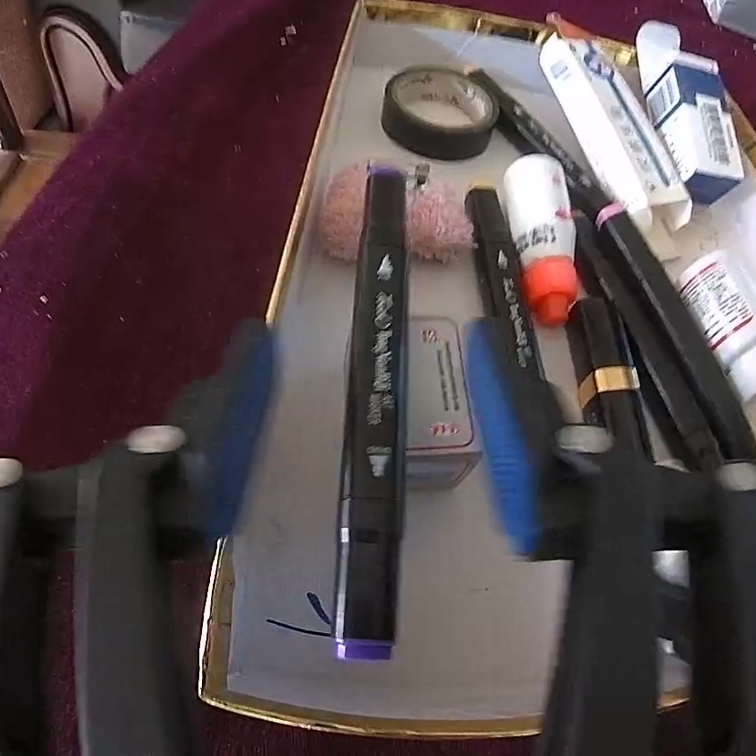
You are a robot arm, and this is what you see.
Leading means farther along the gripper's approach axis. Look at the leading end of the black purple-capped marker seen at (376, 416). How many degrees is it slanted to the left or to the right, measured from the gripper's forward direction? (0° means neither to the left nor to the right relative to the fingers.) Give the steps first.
Ends: upper (387, 167); lower (362, 659)
Axis, lower to upper (right, down, forward): [0.04, -0.89, 0.45]
Fingers: [-0.03, -0.56, 0.83]
Result: right by 4°
